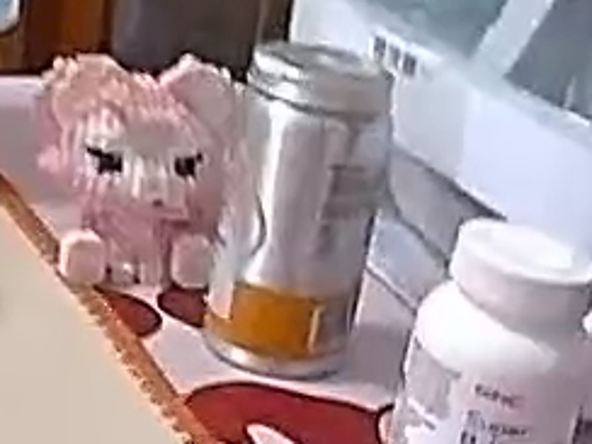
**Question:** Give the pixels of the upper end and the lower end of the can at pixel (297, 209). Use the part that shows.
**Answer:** (329, 46) and (265, 373)

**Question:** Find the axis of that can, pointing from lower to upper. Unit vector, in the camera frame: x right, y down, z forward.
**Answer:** (0.19, -0.94, -0.29)

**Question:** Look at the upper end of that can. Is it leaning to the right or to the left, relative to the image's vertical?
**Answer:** Right

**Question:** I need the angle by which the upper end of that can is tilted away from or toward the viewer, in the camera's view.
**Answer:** Toward by 16 degrees

